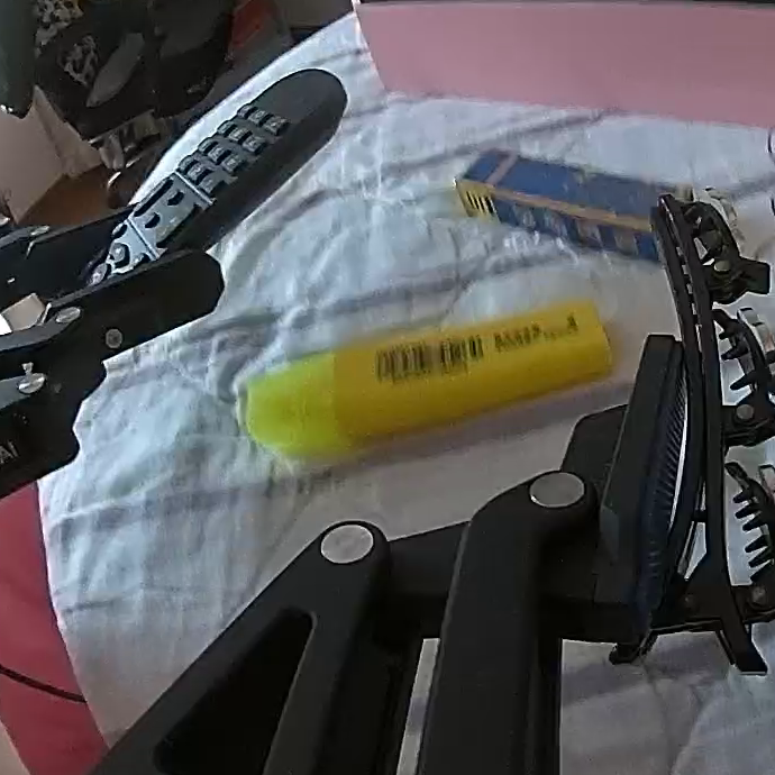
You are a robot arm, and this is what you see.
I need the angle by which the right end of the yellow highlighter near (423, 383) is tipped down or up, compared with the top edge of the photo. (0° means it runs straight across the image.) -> 14° up
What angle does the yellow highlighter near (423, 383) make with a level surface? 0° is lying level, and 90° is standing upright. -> 3°
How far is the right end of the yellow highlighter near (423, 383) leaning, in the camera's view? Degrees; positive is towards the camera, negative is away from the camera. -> 14
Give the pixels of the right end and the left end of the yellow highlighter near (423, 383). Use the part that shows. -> (609, 332) and (239, 428)
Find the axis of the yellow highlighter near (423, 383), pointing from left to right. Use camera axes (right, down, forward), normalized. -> x=0.93, y=-0.25, z=-0.27
